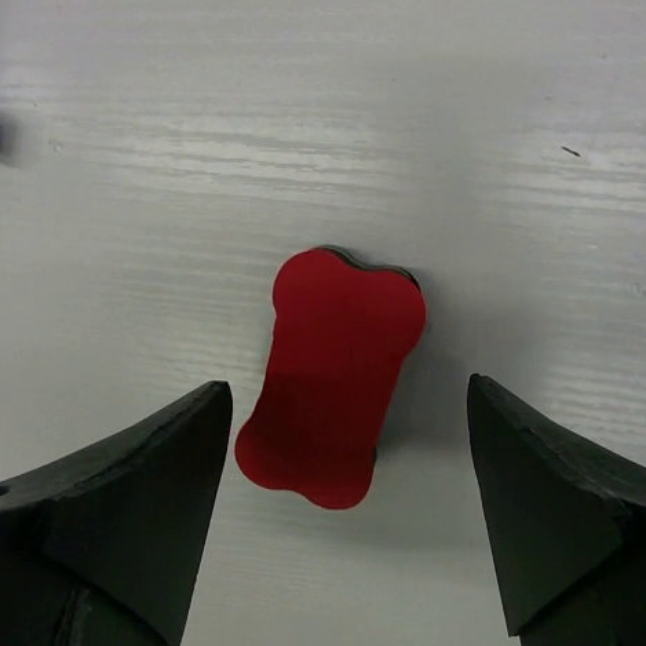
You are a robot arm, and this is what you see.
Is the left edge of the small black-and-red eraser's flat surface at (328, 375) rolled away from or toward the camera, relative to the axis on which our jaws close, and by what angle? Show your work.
Normal (right, down, forward): (-0.17, 0.21, -0.96)
Line between the fingertips: (1.00, -0.01, -0.09)
Result: away by 5 deg
